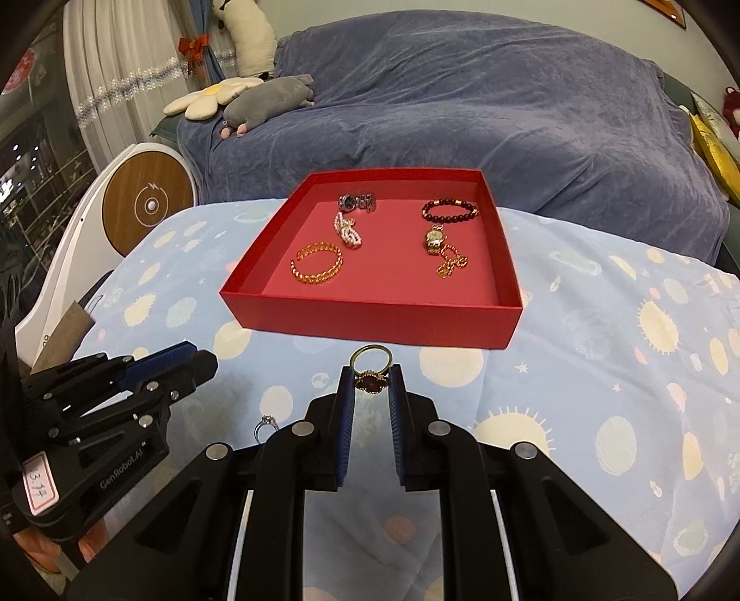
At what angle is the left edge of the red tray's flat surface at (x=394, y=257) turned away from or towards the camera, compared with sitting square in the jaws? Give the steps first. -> Normal (right, down, forward): (-0.13, -0.65, -0.75)
Line between the fingertips: (1.00, 0.00, 0.00)
Result: Away from the camera by 8 deg.
